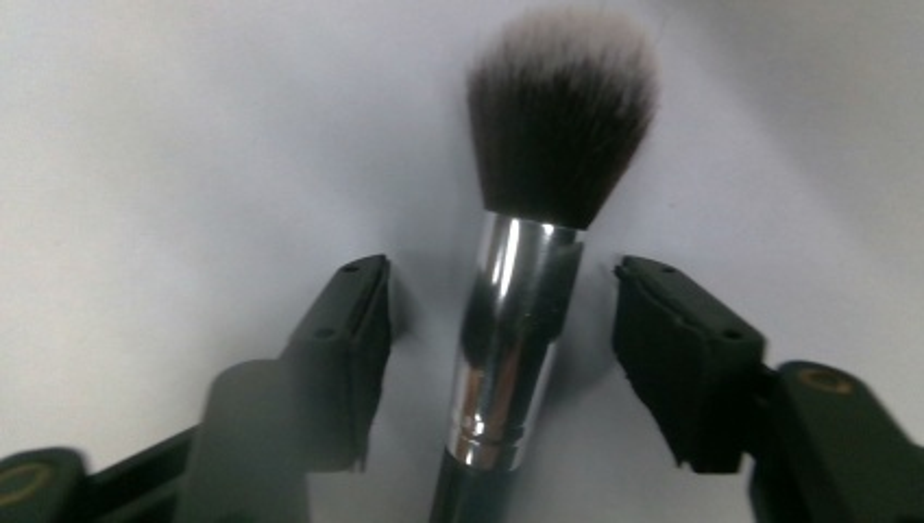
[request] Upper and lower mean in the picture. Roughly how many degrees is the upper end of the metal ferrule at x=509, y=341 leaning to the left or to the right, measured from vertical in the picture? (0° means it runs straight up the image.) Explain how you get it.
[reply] Ends: upper x=538, y=221; lower x=478, y=469
Result: Right by 13°.
